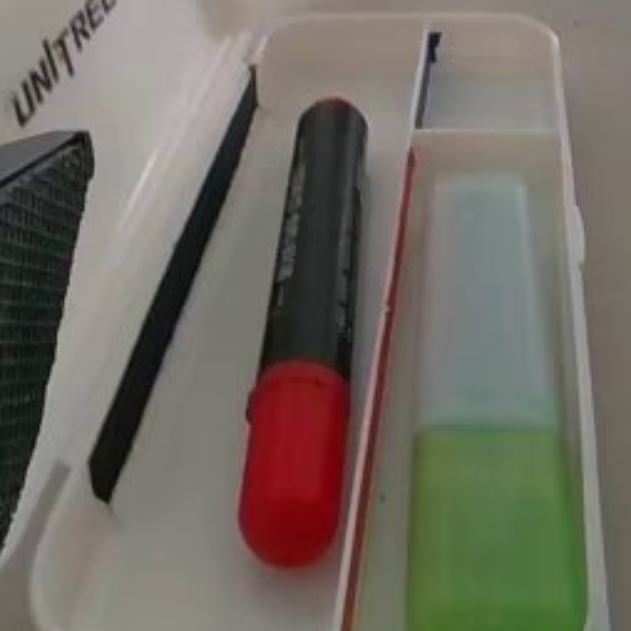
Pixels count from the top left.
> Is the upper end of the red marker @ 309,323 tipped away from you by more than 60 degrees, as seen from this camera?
no
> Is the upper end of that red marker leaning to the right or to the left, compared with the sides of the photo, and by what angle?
7 degrees to the right
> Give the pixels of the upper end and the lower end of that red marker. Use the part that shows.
335,99 and 281,567
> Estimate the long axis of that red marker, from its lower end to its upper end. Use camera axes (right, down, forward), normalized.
(0.08, -0.73, 0.68)
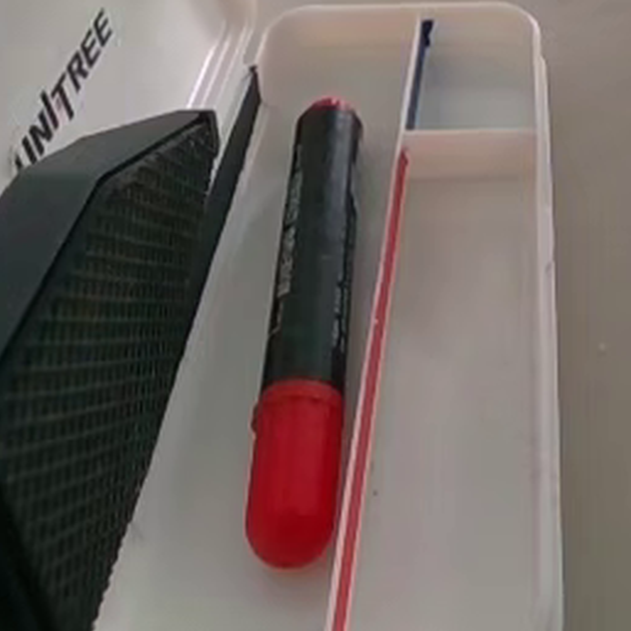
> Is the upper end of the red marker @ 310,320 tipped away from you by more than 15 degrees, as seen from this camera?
yes
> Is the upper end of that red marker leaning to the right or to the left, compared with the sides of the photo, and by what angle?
6 degrees to the right
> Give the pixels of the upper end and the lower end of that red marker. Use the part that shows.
332,99 and 285,566
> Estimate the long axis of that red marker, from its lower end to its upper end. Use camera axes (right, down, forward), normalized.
(0.06, -0.80, 0.59)
